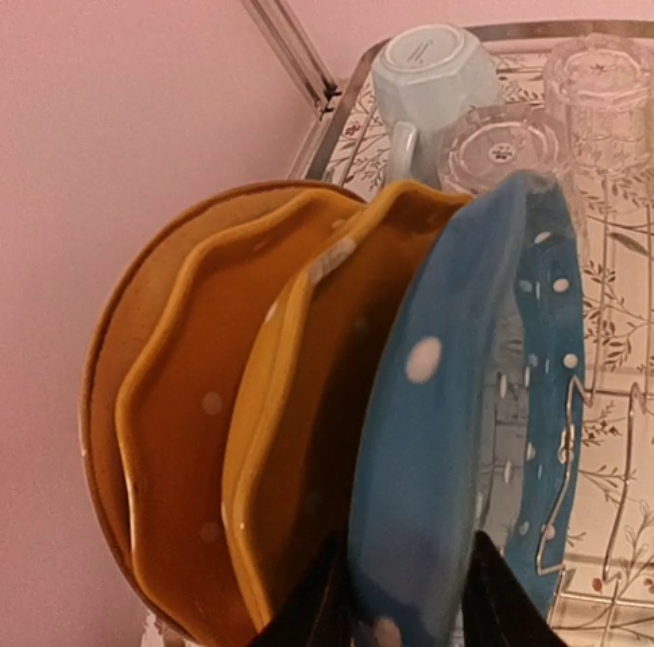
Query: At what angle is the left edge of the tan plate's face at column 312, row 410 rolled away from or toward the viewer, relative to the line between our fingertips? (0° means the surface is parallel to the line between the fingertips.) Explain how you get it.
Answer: Normal (right, down, forward): [0.74, 0.00, -0.67]
Line between the fingertips: [0.98, 0.00, -0.18]
Result: toward by 58°
